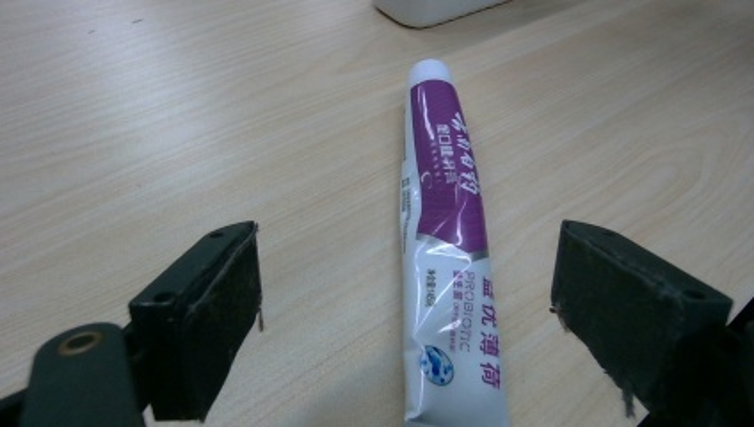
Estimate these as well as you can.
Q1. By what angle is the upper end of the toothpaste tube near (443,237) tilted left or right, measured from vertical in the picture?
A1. left by 5°

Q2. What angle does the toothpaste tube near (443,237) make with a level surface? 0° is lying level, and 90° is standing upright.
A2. 1°

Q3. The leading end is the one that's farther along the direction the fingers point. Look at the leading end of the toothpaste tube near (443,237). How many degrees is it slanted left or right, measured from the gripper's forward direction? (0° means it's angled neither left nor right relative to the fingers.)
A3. right by 2°

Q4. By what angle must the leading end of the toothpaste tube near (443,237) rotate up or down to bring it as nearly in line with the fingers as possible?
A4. turn it down by 35°

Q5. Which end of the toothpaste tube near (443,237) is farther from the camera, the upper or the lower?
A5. upper

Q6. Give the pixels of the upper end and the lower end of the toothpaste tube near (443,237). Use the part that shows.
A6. (428,60) and (458,426)

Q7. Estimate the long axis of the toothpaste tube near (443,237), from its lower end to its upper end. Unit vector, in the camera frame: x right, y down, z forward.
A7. [0.03, -0.79, 0.61]

